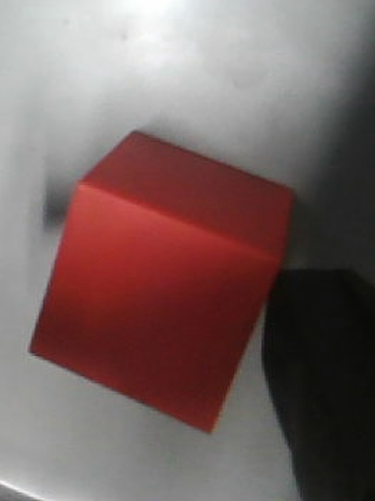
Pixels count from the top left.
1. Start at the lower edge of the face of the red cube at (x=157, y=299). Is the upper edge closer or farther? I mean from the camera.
closer
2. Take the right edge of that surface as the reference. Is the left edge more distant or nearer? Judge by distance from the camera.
more distant
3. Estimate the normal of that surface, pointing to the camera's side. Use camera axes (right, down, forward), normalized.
x=-0.20, y=0.33, z=-0.92
